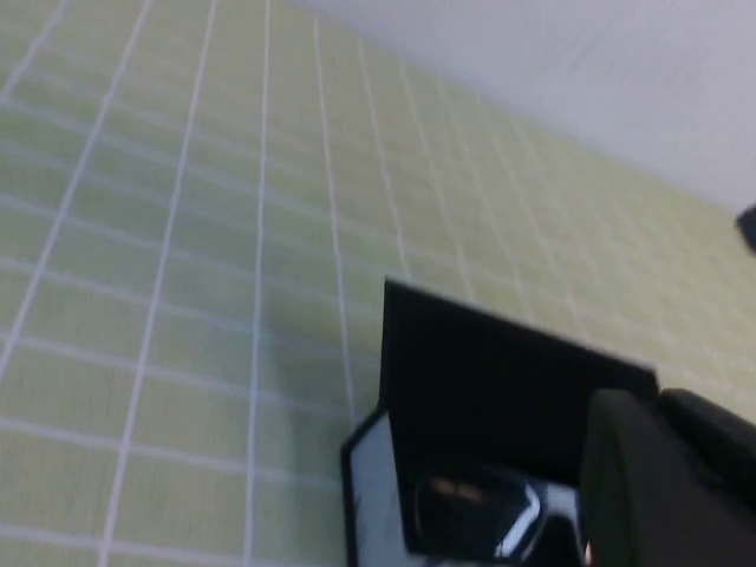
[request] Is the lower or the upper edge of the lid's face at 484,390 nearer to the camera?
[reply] Lower.
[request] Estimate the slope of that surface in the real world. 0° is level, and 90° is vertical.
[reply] 27°.
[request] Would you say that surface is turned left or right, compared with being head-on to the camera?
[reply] Right.
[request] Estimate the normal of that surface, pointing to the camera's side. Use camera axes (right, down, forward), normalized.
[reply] [0.50, -0.31, -0.81]
